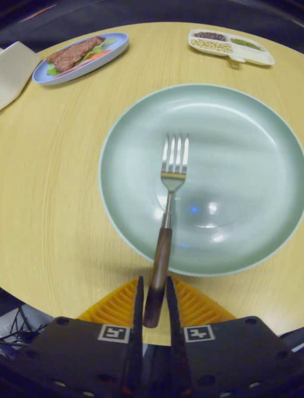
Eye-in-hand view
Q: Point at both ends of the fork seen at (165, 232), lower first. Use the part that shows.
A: (150, 327) and (178, 134)
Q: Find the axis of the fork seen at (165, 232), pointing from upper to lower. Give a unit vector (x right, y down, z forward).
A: x=-0.14, y=0.95, z=-0.28
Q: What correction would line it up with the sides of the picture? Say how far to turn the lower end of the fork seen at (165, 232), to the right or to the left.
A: Turn it right by 8 degrees
